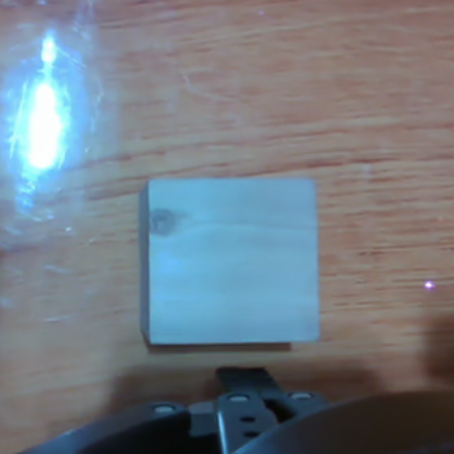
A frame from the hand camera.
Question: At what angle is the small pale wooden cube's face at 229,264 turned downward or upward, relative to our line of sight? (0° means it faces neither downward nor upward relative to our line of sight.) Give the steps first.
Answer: Normal (right, down, forward): x=0.18, y=-0.05, z=-0.98
Result: 0°

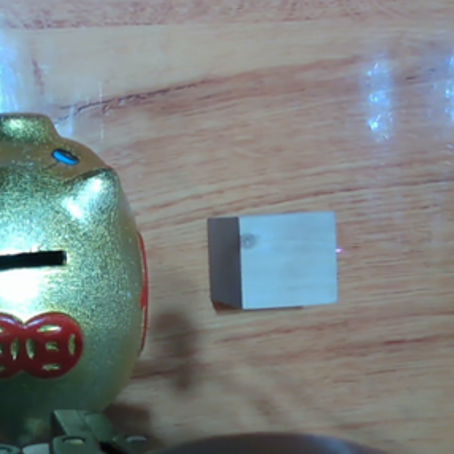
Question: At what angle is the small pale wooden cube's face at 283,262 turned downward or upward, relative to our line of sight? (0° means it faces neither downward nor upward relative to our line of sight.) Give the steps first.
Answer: Normal (right, down, forward): x=0.36, y=0.00, z=-0.93
Result: 3° down

